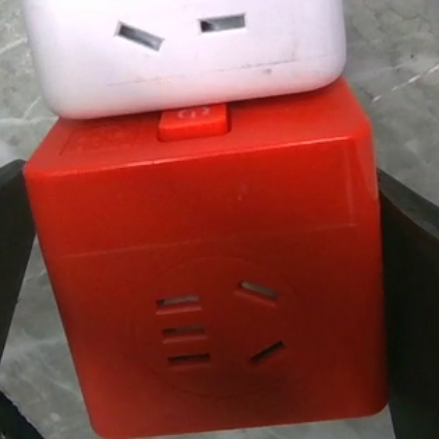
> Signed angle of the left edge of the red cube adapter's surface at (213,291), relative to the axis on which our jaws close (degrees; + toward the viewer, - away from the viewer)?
-1
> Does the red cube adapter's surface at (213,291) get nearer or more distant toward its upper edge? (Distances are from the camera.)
Nearer.
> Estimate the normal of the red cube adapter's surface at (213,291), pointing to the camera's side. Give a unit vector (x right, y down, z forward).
[-0.02, 0.48, -0.88]
